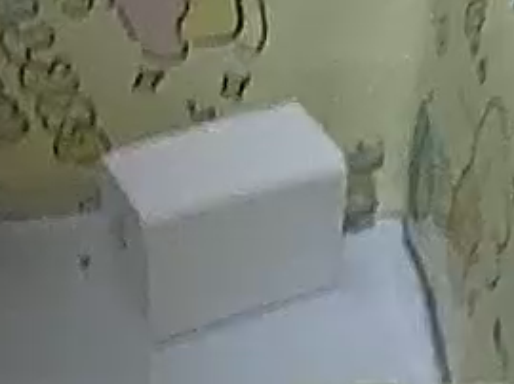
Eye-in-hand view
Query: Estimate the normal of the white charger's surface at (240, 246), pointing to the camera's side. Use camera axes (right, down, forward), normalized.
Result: [0.39, 0.55, -0.74]
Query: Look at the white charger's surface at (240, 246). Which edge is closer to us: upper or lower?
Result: upper
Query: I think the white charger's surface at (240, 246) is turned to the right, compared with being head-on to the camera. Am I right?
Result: yes
